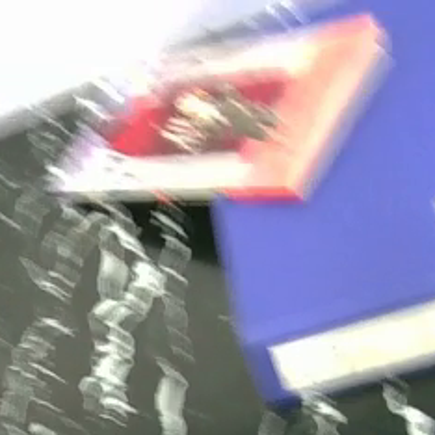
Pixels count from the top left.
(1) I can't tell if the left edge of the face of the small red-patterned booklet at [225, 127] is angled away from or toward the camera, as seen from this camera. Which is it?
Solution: Away
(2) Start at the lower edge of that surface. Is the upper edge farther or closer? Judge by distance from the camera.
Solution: Farther
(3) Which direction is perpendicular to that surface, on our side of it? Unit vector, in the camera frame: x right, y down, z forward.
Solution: (-0.40, -0.67, -0.63)
